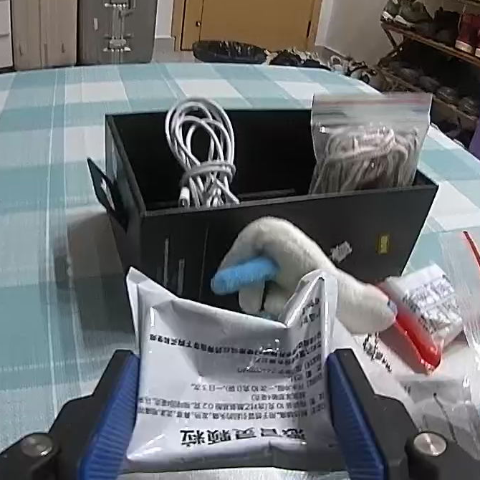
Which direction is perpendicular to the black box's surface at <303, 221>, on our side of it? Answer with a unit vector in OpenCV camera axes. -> [0.38, 0.58, -0.72]
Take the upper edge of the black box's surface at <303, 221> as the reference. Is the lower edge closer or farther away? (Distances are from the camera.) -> farther away
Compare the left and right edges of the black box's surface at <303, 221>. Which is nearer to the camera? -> the left edge
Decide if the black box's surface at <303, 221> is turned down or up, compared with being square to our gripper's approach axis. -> down
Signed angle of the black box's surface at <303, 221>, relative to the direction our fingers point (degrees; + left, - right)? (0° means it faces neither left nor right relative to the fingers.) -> -23
